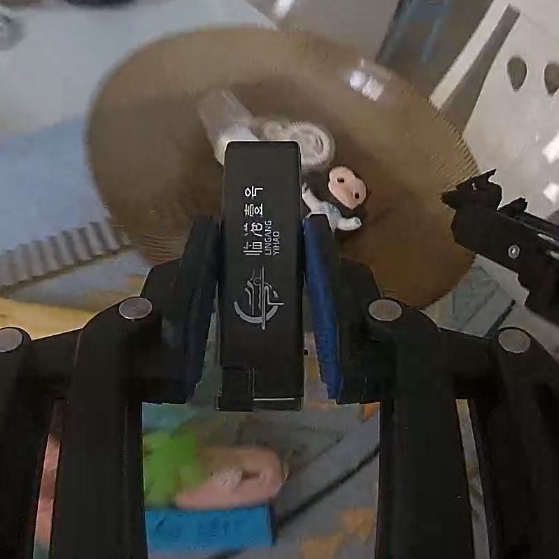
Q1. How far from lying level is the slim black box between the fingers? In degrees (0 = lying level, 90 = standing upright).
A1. 15°

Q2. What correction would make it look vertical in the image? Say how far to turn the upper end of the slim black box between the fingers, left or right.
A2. turn it 2° left

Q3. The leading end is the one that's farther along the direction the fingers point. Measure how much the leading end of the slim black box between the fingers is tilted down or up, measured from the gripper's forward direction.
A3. 38° up

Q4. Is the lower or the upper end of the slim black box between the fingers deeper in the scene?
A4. upper

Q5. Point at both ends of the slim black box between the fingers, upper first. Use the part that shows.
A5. (268, 139) and (257, 413)

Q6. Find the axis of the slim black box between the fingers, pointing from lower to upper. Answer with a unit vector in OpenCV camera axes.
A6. x=0.02, y=-0.97, z=0.26

